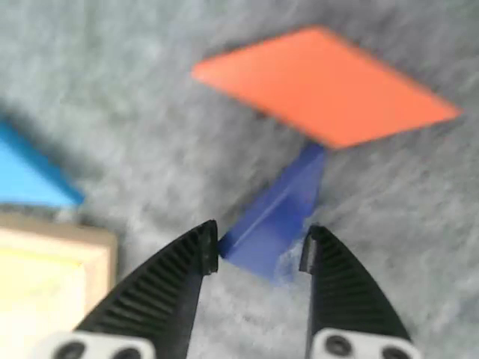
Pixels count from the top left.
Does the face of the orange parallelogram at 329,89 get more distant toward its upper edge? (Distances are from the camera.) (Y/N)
N
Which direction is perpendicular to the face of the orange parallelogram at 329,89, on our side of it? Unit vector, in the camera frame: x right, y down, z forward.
[-0.05, 0.54, -0.84]
